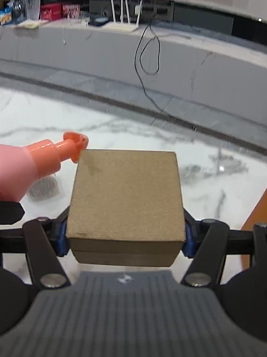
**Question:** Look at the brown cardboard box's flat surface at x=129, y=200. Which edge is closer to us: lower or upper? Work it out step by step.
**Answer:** Normal (right, down, forward): x=0.01, y=-0.58, z=-0.82
Result: The lower edge.

